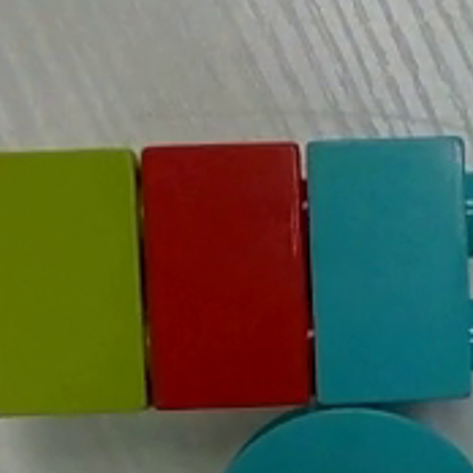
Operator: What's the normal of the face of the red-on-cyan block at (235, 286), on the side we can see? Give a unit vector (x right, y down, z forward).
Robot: (-0.06, -0.10, -0.99)
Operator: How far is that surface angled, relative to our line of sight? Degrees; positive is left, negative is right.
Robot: 3
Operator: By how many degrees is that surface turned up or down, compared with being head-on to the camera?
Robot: 3 degrees up
